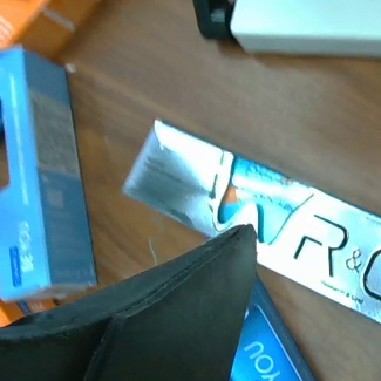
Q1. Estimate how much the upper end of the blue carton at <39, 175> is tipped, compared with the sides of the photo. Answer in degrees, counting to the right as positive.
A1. -4

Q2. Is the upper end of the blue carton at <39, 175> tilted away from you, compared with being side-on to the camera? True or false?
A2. True.

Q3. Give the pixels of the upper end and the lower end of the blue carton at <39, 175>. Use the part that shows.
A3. <31, 48> and <48, 300>

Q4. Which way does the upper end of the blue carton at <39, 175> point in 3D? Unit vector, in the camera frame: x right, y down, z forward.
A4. (-0.14, -0.93, 0.33)

